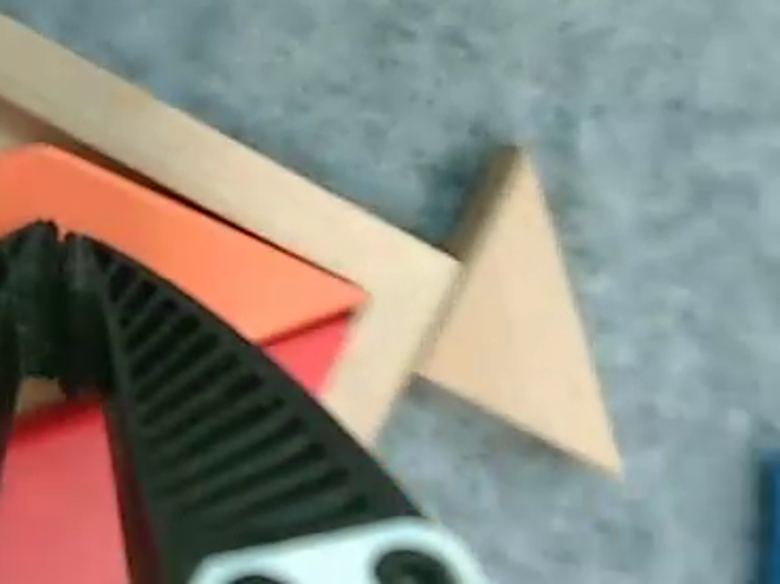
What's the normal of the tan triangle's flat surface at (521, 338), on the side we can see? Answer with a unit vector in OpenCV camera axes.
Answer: x=0.38, y=0.16, z=-0.91
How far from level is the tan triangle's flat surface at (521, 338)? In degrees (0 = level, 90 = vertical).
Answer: 2 degrees
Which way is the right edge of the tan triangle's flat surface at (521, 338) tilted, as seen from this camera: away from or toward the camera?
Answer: away from the camera
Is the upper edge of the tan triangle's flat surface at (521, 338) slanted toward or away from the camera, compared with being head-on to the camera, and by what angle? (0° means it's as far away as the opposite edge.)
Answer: 12 degrees toward the camera
